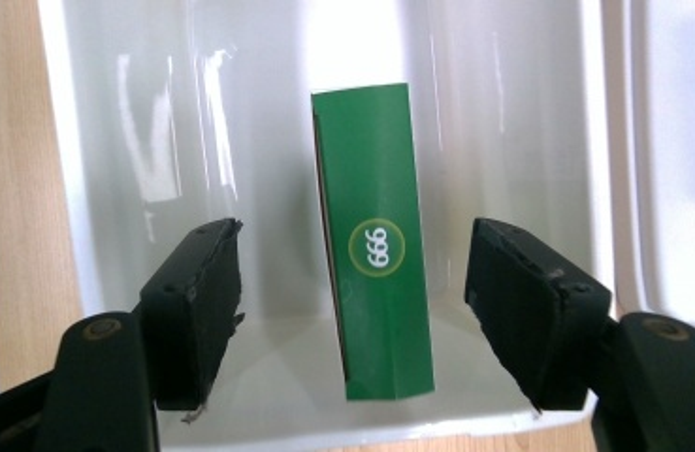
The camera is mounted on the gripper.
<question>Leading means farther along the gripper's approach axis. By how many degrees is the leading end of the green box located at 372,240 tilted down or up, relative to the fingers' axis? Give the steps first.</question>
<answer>Ends: upper 360,87; lower 383,398
Axis, lower to upper (right, down, forward): [-0.07, -1.00, -0.07]
Fingers: [-0.06, -0.31, 0.95]
Result: Up by 75°</answer>
